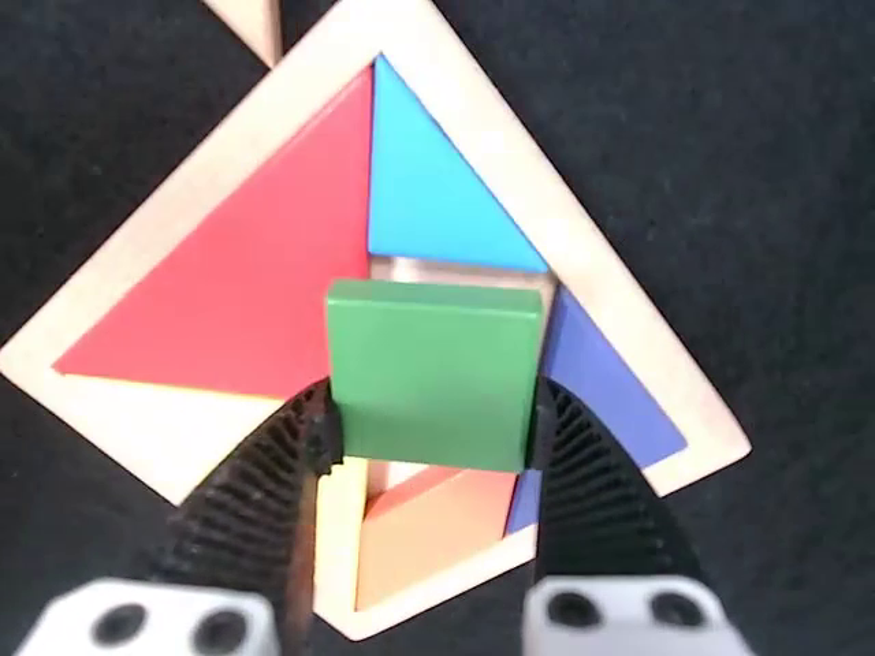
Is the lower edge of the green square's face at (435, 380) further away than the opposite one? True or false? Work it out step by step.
Normal (right, down, forward): x=-0.11, y=0.52, z=-0.85
Result: true
